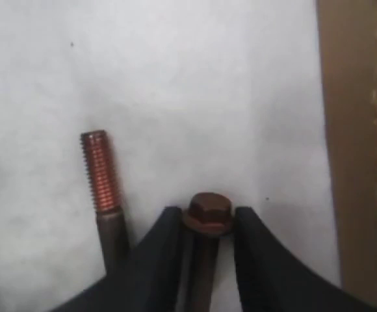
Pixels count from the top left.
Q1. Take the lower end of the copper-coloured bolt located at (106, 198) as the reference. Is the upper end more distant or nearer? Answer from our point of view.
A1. nearer

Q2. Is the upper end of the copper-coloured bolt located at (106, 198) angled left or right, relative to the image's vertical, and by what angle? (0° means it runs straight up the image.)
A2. left by 10 deg

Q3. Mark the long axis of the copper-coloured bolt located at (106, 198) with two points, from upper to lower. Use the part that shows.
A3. (94, 131) and (119, 269)

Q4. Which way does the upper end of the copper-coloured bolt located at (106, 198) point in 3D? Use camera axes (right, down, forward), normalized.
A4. (-0.15, -0.98, -0.15)

